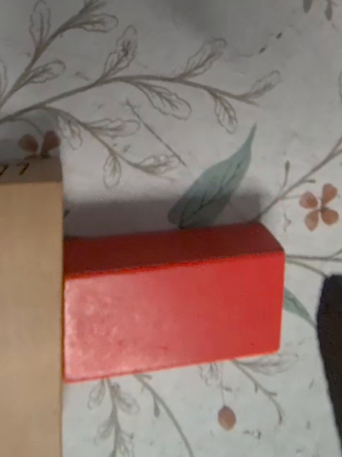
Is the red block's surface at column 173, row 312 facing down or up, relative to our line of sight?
Down
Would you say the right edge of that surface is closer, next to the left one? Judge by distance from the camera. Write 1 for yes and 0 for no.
0
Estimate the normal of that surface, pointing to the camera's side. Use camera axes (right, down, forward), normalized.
(0.25, 0.47, -0.85)
